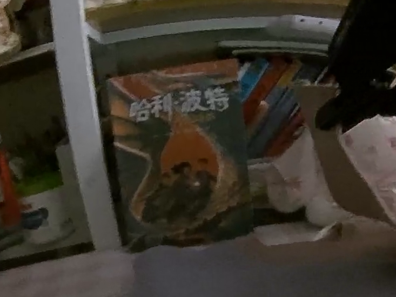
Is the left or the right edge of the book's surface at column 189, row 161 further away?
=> Left.
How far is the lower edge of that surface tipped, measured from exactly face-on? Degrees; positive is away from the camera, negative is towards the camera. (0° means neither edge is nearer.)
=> -2
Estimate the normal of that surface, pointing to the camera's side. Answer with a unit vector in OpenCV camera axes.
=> (-0.12, -0.06, -0.99)
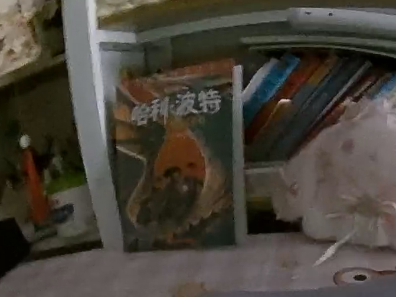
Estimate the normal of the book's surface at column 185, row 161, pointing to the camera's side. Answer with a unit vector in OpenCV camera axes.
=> (-0.46, -0.04, -0.89)
